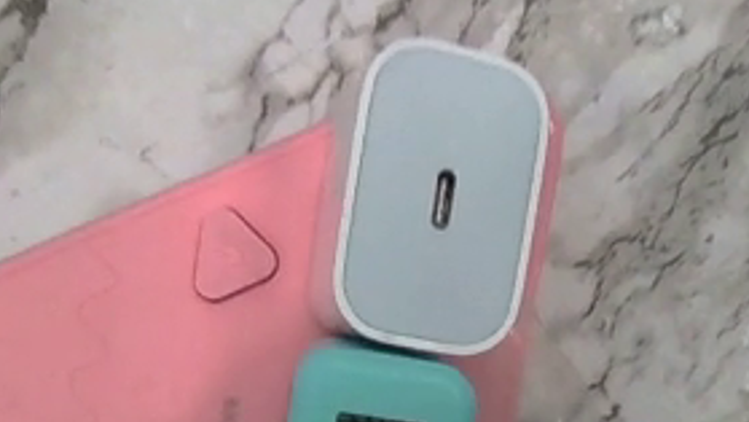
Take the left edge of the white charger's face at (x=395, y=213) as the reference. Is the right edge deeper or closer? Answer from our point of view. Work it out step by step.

Normal (right, down, forward): x=0.14, y=-0.13, z=-0.98
Result: Deeper

